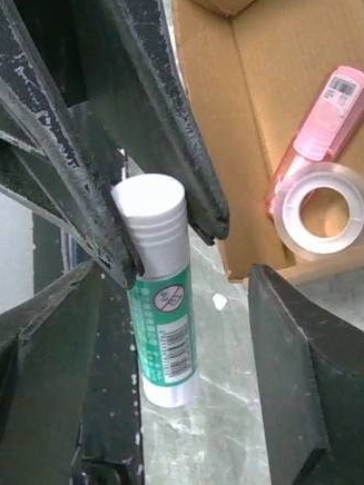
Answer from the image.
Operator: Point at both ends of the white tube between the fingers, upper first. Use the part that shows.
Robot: <154, 173> and <173, 407>
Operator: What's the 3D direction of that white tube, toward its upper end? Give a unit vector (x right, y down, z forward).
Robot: x=-0.04, y=-0.78, z=-0.62
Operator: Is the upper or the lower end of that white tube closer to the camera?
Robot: The upper end
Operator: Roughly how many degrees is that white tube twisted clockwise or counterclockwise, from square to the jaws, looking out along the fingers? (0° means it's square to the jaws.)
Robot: 1° counterclockwise
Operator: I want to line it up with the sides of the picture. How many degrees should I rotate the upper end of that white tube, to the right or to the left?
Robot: Turn it 5° to the right
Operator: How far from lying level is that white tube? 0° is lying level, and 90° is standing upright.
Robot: 34°
